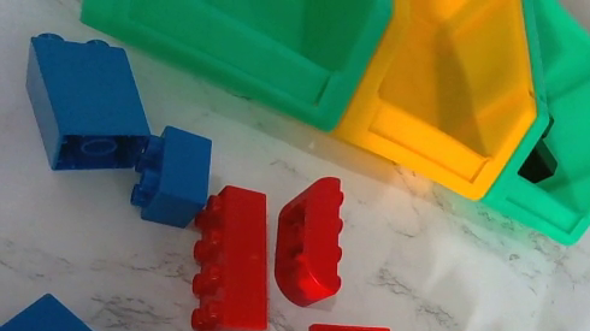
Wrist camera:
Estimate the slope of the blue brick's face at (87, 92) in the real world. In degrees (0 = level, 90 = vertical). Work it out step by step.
Normal (right, down, forward): (0.48, -0.44, -0.76)
Up: (0.49, -0.43, -0.76)
Result: 1°.
